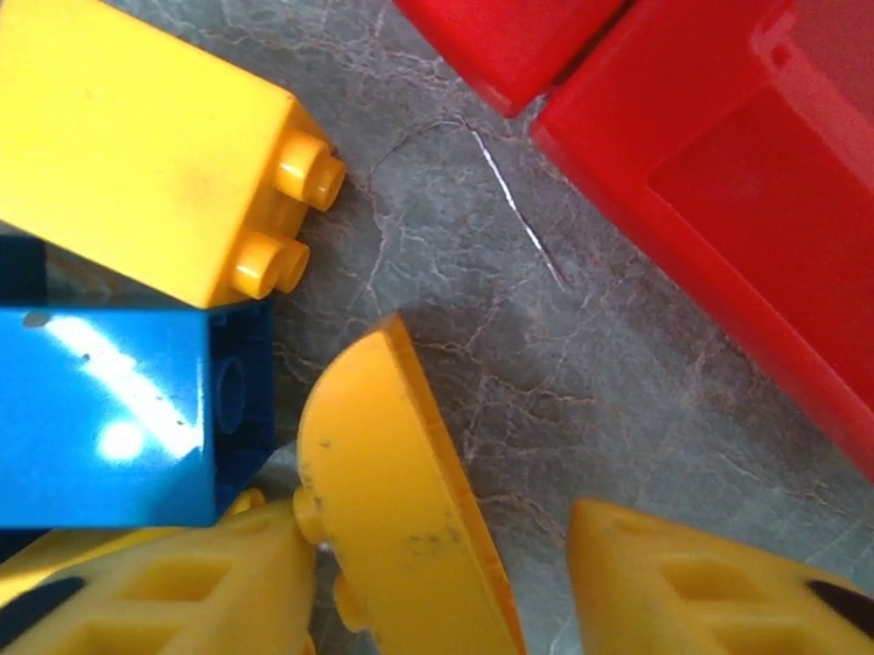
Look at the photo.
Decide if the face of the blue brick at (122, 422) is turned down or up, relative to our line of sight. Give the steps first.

Normal (right, down, forward): x=0.03, y=0.14, z=-0.99
Result: down

